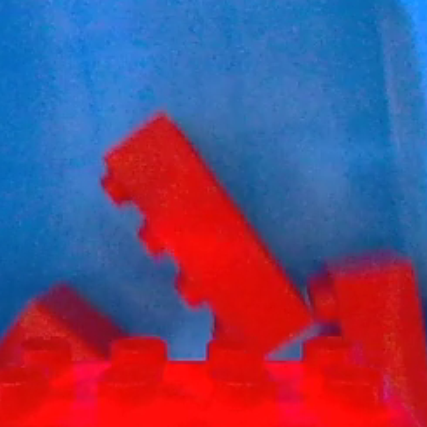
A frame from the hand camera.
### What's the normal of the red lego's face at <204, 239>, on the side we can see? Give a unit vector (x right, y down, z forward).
[-0.03, -0.02, -1.00]

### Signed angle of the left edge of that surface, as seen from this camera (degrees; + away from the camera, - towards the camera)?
3

